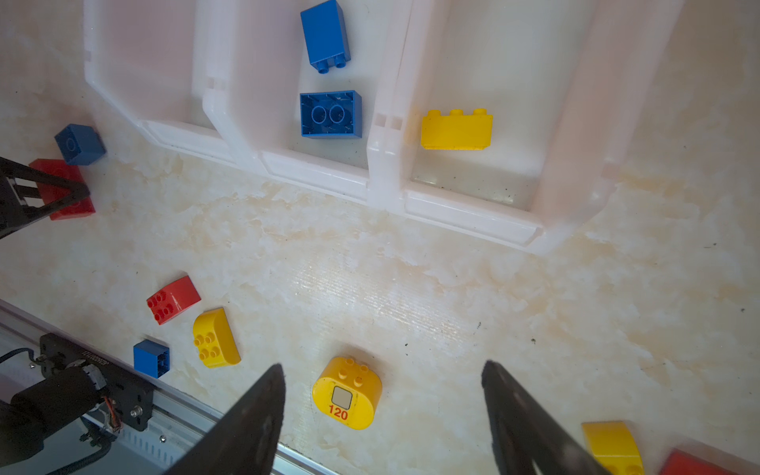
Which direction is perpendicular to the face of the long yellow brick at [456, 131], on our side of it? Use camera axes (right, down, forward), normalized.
(-0.24, 0.19, -0.95)
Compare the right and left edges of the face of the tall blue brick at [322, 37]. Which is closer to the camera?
Right
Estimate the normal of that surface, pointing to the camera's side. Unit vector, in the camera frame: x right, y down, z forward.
(-0.23, 0.19, -0.95)
